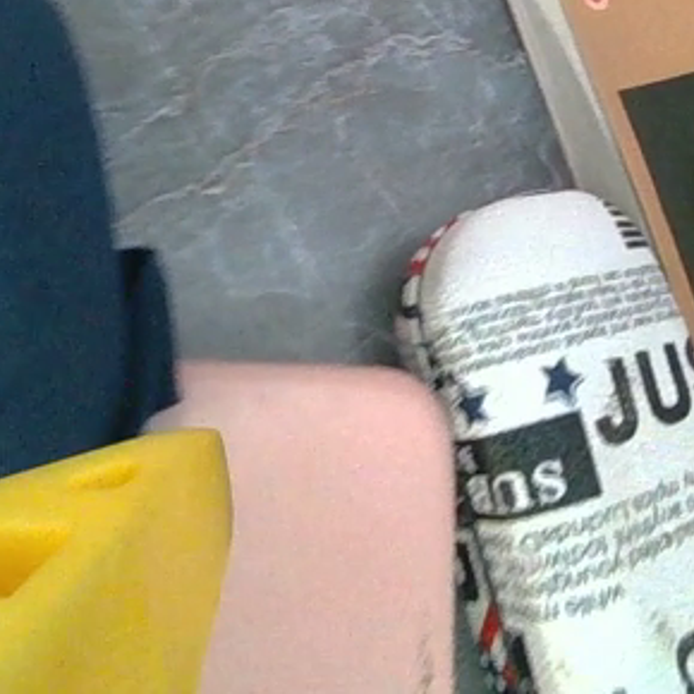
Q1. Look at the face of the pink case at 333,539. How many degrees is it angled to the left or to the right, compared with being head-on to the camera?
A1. Right by 15 degrees

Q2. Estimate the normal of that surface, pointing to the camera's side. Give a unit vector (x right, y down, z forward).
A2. [0.27, -0.10, -0.96]

